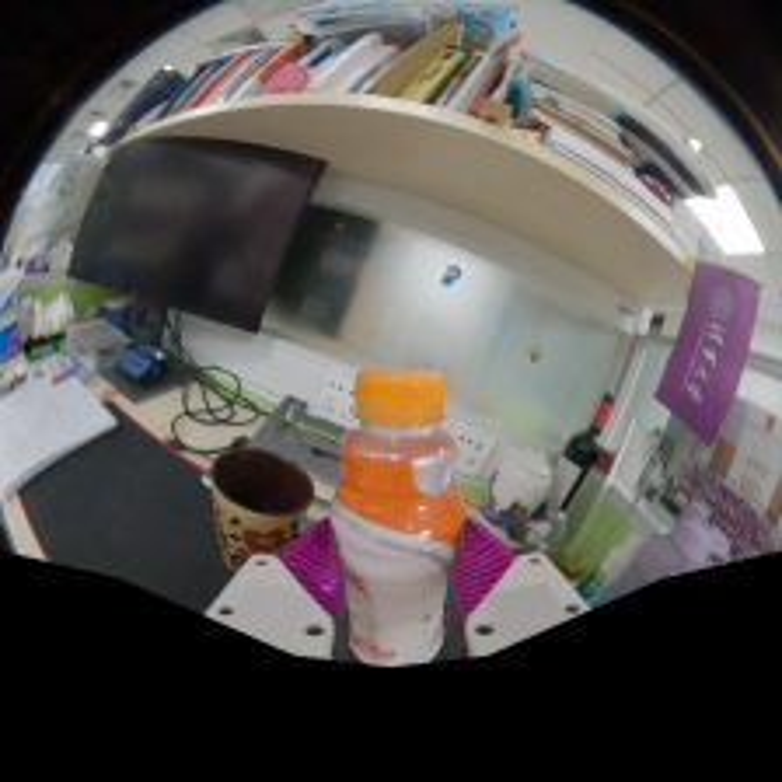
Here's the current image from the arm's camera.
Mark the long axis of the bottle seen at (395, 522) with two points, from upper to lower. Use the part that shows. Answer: (396, 371) and (395, 665)
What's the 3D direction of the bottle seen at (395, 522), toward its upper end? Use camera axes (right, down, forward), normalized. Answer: x=0.00, y=-1.00, z=-0.04
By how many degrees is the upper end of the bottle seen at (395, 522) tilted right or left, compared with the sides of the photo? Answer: 0 degrees.
